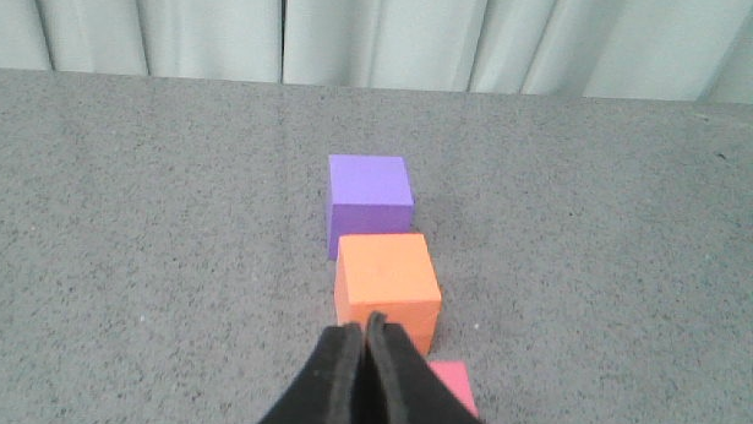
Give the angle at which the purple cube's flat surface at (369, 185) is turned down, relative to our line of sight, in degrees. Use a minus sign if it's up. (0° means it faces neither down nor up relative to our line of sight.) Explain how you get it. Normal (right, down, forward): (0.10, -0.74, -0.67)
Result: -50
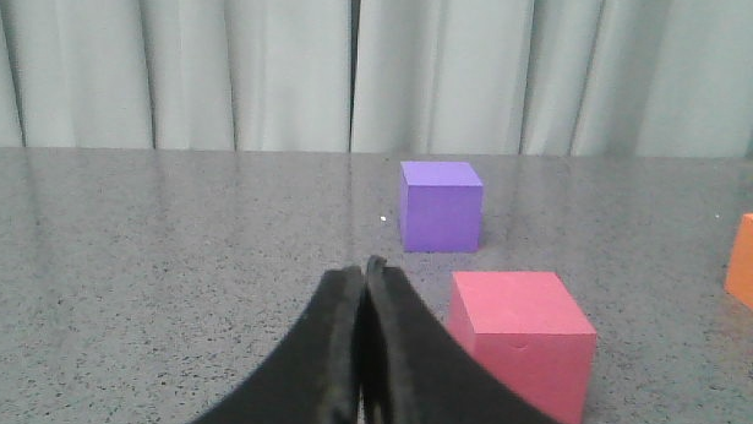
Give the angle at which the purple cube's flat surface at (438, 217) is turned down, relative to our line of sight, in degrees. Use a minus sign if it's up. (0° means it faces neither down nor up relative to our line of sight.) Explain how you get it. Normal (right, down, forward): (0.07, 0.43, -0.90)
Result: 26
